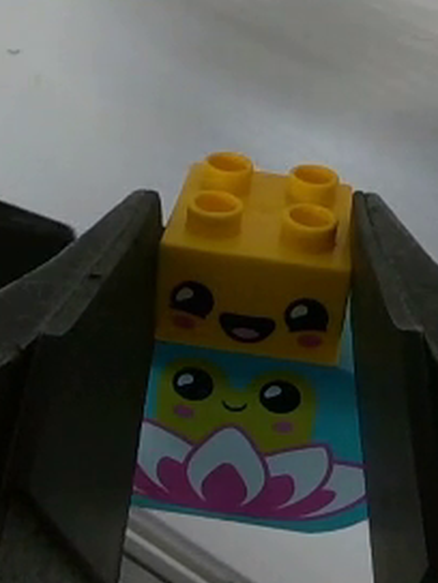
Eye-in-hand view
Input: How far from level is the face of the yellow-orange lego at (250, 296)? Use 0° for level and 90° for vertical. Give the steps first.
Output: Normal (right, down, forward): x=-0.13, y=0.55, z=-0.83
Up: x=-0.42, y=0.38, z=-0.82
Result: 19 degrees
